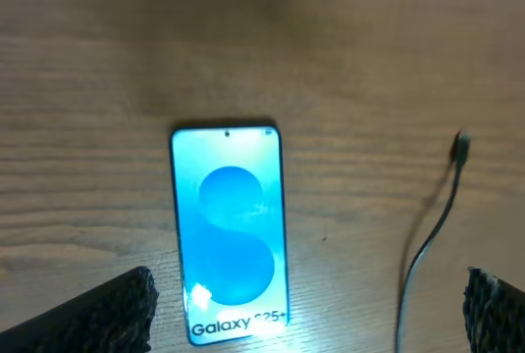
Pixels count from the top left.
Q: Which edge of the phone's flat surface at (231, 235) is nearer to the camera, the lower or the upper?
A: Upper
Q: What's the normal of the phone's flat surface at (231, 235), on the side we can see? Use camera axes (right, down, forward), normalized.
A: x=0.11, y=0.11, z=-0.99
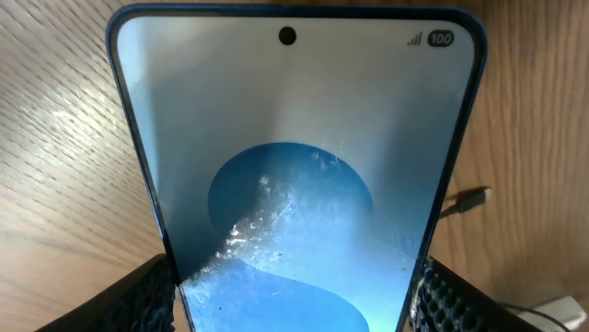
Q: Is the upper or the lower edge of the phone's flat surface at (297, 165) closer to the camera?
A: Upper
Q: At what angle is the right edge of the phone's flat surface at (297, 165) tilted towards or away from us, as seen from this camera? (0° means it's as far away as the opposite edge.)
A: 4 degrees towards
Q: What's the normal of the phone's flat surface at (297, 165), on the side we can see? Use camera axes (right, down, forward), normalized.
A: x=-0.06, y=0.46, z=-0.89
